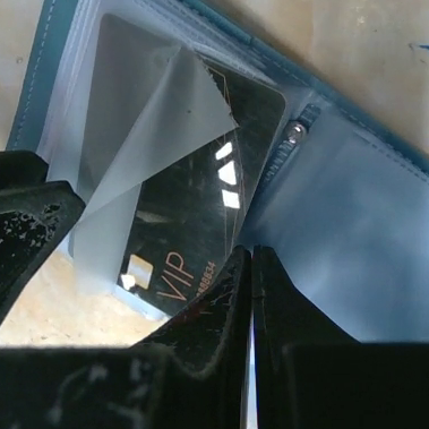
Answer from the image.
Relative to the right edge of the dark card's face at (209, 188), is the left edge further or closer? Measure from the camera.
further

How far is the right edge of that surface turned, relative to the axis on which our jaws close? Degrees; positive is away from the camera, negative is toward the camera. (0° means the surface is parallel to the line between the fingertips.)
-15

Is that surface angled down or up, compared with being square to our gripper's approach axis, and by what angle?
up by 28 degrees

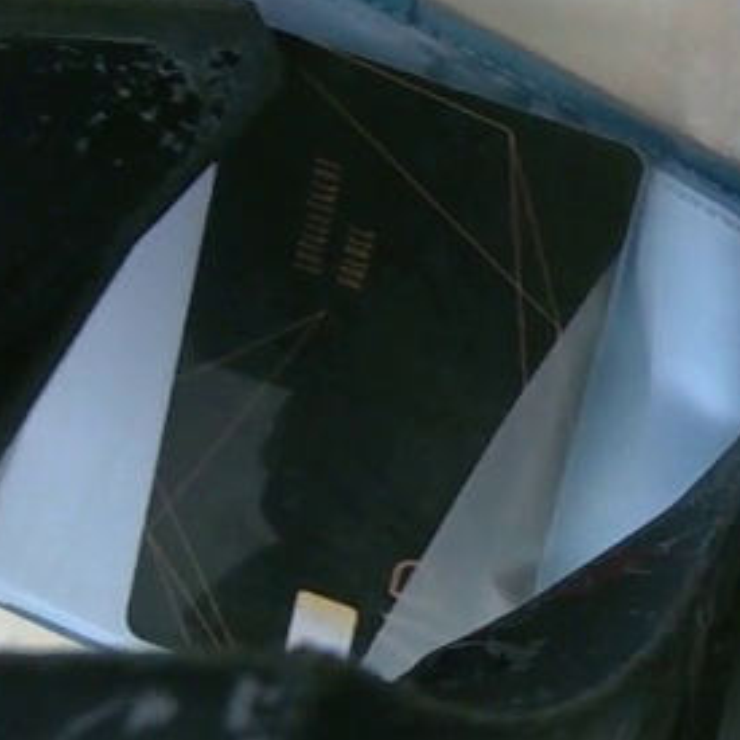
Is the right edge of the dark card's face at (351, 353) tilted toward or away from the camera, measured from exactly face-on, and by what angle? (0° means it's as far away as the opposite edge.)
toward by 30 degrees

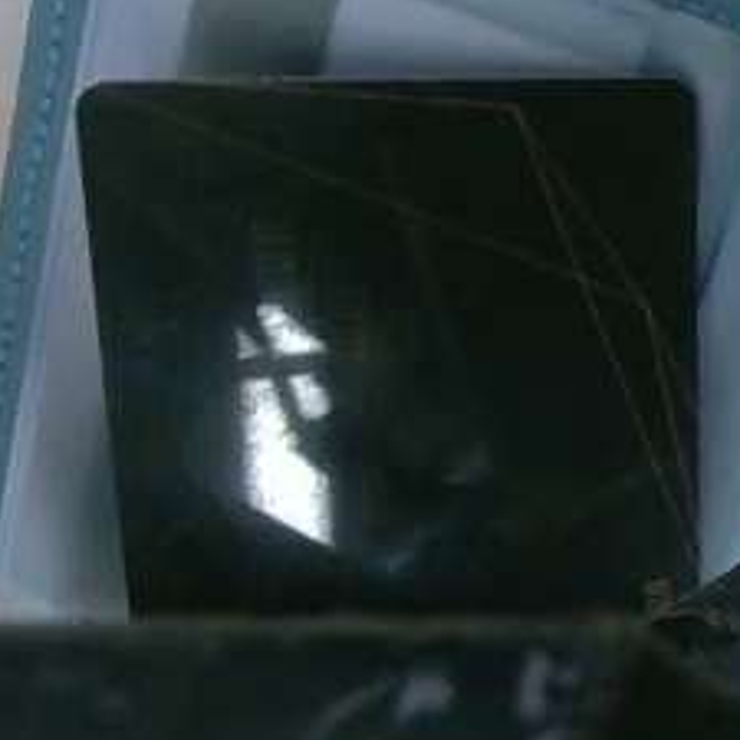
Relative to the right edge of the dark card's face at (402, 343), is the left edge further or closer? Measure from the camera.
further

